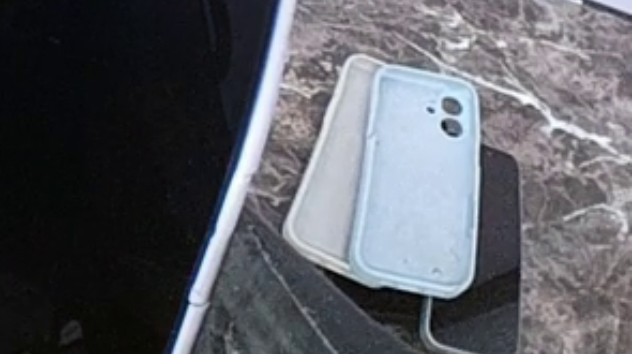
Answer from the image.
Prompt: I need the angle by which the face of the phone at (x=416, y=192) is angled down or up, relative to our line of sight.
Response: 33° up

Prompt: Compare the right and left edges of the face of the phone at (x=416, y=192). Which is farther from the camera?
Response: the right edge

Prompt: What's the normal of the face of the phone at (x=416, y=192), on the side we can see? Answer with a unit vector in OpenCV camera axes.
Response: (0.34, -0.50, -0.80)

